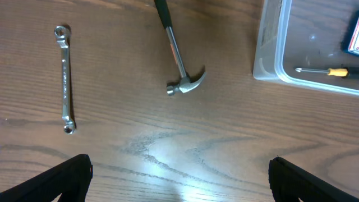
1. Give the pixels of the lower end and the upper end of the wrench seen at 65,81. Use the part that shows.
68,134 and 63,26
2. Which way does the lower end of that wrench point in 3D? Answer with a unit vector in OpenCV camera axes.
[0.05, 1.00, -0.01]
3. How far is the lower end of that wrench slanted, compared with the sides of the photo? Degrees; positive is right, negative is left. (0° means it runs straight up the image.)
2
